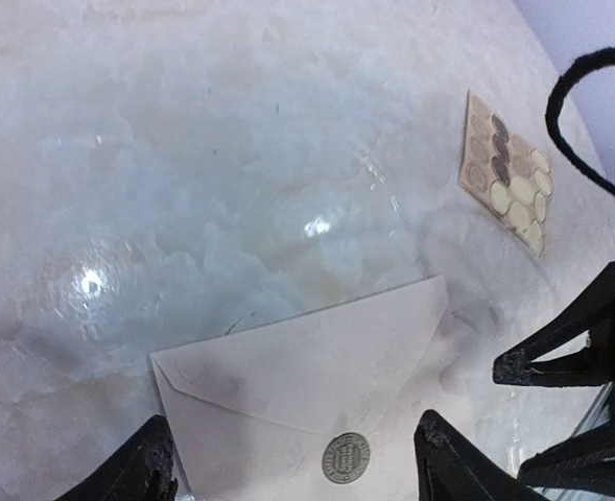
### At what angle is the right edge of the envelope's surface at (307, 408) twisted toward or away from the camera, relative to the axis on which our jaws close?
away by 23 deg

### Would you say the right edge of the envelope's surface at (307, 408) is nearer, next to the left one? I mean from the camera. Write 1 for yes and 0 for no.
0

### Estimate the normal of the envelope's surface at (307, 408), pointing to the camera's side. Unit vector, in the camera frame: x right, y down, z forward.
(0.42, -0.25, -0.87)

